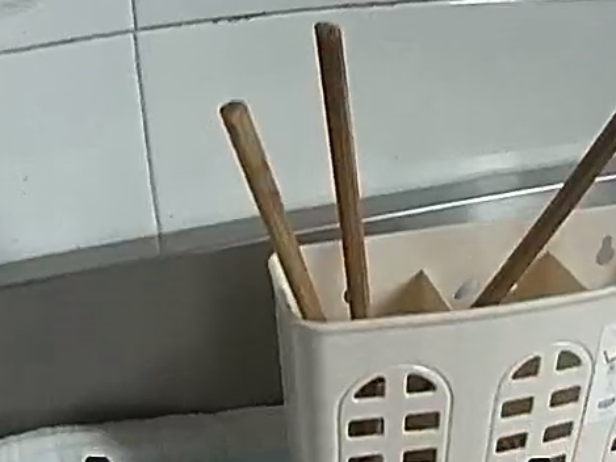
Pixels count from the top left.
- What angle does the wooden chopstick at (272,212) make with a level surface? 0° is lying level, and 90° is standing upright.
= 66°
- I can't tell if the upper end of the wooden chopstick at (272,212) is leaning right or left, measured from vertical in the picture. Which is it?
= Left
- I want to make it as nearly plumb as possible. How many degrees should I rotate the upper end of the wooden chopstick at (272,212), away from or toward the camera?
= Turn it away from the camera by 21°
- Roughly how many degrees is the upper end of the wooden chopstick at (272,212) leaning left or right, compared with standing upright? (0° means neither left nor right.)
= Left by 13°
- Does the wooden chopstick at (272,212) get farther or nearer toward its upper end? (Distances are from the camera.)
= Nearer
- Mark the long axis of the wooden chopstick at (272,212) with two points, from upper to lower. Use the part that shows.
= (229,101) and (315,323)
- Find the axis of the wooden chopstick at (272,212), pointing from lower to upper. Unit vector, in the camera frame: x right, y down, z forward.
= [-0.22, -0.65, -0.73]
